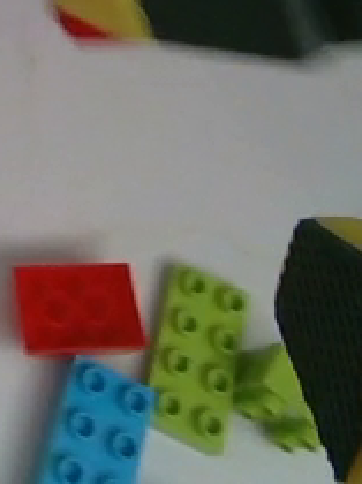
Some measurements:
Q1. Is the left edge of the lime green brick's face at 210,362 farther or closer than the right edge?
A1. closer

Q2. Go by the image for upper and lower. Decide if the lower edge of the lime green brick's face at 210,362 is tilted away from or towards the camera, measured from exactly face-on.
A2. towards

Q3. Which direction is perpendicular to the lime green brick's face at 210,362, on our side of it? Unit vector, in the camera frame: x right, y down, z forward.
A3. x=0.37, y=-0.25, z=-0.89

